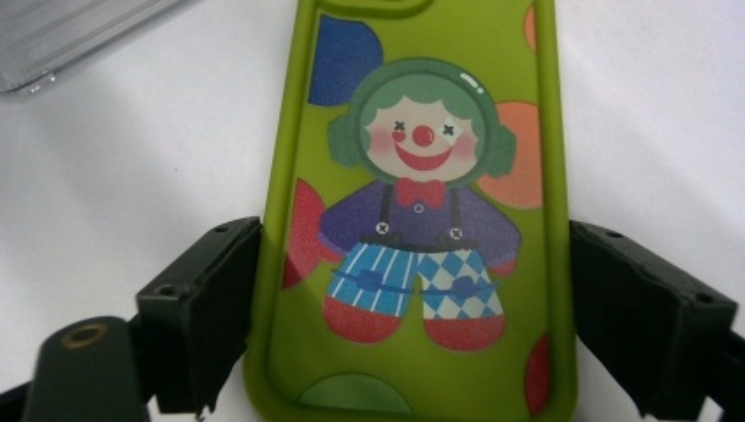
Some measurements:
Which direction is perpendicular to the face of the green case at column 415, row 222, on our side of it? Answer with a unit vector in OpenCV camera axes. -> [-0.01, -0.28, -0.96]
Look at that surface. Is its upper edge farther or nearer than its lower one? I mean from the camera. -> Farther.
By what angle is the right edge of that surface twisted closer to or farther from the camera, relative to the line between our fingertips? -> 1° closer to the camera.
